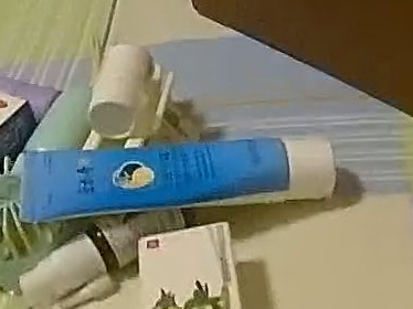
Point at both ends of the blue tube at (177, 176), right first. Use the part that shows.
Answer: (334, 165) and (20, 189)
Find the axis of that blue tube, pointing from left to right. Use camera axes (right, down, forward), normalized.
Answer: [1.00, -0.08, -0.02]
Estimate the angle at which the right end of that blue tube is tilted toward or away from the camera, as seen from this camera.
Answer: toward the camera by 3°
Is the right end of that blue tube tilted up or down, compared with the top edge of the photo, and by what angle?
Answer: up by 4°
